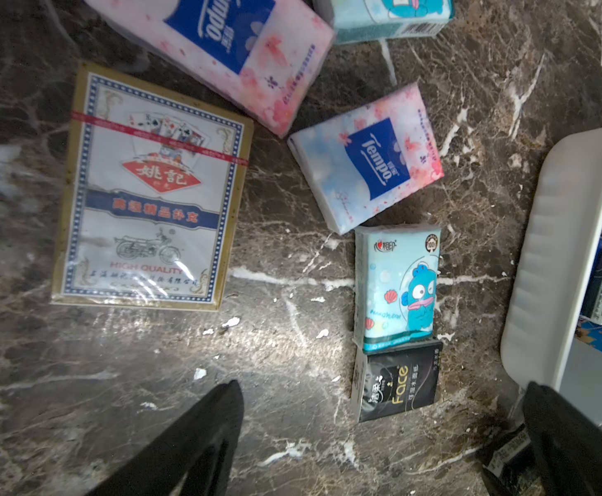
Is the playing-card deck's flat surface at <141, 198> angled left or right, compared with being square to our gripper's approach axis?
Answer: right
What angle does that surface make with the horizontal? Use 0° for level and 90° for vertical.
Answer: 1 degree
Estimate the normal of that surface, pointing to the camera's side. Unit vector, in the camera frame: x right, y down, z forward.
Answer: x=0.17, y=0.22, z=-0.96
